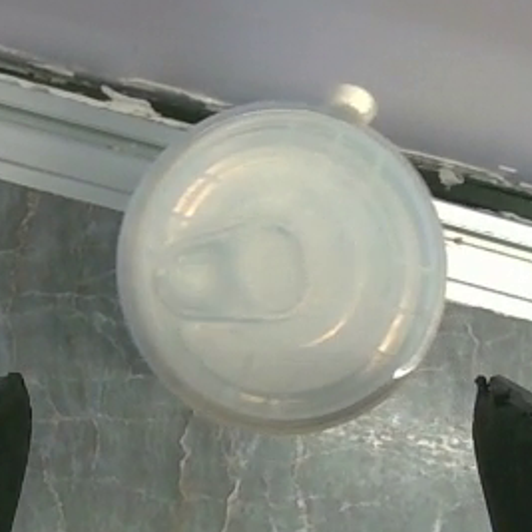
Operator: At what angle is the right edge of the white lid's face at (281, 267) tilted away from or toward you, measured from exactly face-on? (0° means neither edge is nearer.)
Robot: 7 degrees away.
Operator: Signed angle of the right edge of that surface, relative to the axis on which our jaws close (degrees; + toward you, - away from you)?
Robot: -5
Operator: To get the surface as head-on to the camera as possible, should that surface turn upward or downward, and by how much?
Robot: Turn it 4 degrees down.
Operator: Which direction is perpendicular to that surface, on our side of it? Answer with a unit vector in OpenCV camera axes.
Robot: (0.10, -0.07, -0.99)
